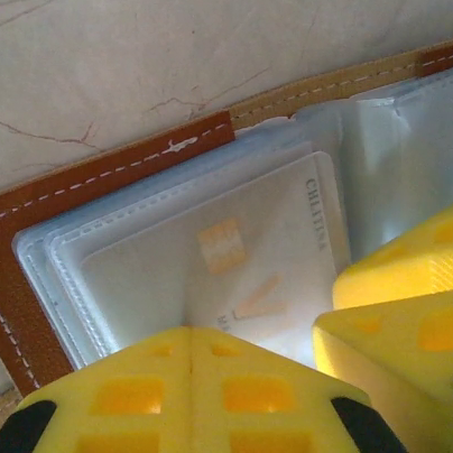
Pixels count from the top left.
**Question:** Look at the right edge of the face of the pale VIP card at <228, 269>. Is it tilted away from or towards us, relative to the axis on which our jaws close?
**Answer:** away

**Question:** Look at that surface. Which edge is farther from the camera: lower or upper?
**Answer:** lower

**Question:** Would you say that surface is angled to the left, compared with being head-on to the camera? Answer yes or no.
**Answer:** no

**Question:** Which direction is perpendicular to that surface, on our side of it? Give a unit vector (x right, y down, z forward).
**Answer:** x=0.42, y=0.36, z=-0.83

